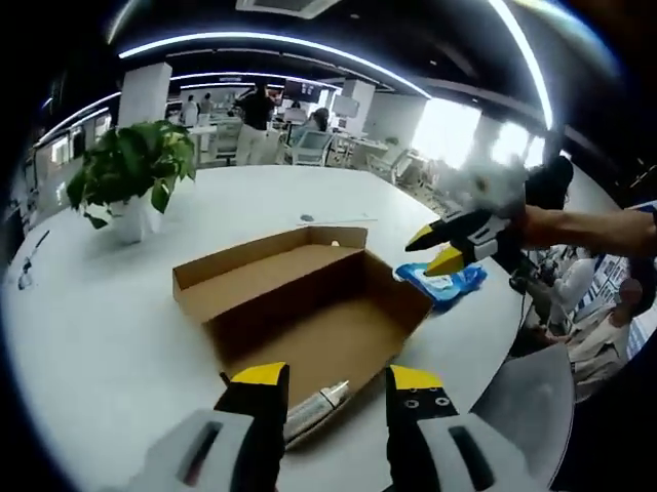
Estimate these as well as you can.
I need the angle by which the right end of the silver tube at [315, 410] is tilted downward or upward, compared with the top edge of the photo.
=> upward by 37 degrees
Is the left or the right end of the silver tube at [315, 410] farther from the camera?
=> the right end
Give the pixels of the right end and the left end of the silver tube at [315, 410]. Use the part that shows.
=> [348, 383] and [279, 435]
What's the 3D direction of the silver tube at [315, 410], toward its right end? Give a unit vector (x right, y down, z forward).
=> x=0.71, y=-0.22, z=0.67
